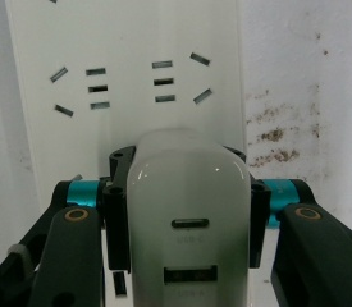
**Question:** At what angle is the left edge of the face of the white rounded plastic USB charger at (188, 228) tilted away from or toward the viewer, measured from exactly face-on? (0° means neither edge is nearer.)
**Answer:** 5 deg toward the viewer

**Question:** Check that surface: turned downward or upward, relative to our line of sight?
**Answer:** downward

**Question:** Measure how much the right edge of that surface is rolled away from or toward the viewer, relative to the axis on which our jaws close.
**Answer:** 4 deg toward the viewer

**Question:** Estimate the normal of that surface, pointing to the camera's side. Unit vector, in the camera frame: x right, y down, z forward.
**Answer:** x=0.05, y=0.17, z=-0.98

